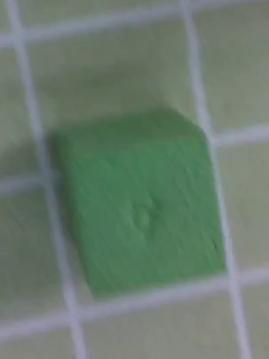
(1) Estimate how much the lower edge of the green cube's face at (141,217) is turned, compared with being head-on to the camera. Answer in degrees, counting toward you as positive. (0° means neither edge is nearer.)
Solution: -17
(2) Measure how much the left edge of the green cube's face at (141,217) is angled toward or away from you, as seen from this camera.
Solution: toward me by 12 degrees
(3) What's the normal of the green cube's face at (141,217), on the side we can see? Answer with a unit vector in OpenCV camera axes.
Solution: (0.20, 0.24, -0.95)
